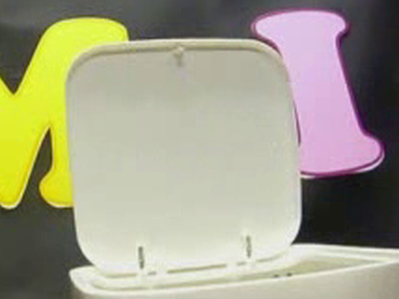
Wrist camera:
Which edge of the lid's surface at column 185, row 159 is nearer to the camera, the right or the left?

left

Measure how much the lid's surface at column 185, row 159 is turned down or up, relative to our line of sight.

up by 1°

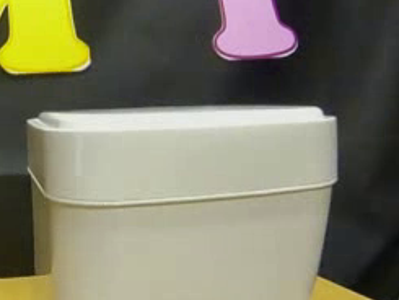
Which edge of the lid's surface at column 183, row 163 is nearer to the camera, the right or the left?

left

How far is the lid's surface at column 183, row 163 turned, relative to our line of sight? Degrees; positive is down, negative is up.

11

